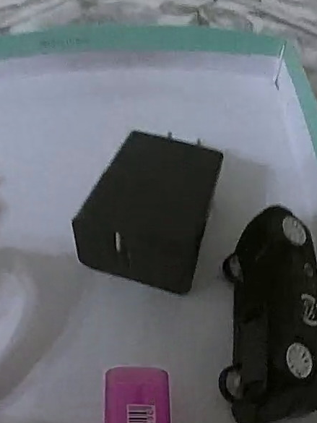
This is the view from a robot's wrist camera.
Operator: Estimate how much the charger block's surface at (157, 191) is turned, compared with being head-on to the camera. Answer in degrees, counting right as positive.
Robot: 3
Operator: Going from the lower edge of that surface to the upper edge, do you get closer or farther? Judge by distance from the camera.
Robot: farther
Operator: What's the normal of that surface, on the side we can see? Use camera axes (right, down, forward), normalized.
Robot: (0.04, -0.64, -0.77)
